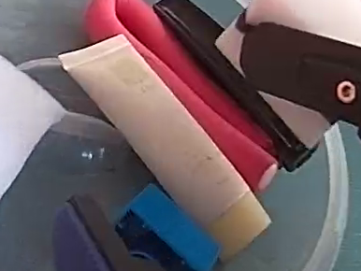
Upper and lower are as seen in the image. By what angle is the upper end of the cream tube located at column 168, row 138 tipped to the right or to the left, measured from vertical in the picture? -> Left by 38 deg.
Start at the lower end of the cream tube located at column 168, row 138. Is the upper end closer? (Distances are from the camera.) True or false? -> False.
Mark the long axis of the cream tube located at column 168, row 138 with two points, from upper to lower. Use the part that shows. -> column 82, row 36 and column 248, row 244
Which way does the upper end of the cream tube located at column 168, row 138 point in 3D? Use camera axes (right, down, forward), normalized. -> x=-0.62, y=-0.73, z=0.27
